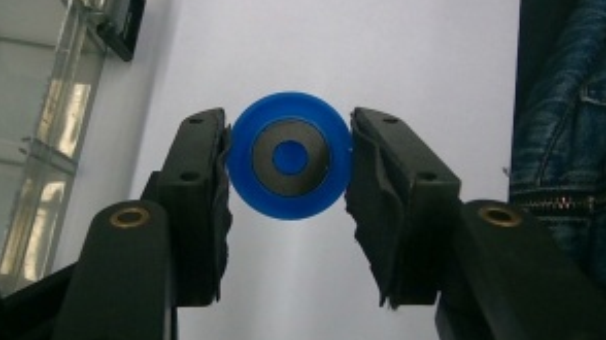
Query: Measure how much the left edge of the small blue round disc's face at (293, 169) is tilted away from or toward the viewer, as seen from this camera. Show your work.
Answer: Normal (right, down, forward): (0.10, 0.13, -0.99)
Result: toward by 4 deg
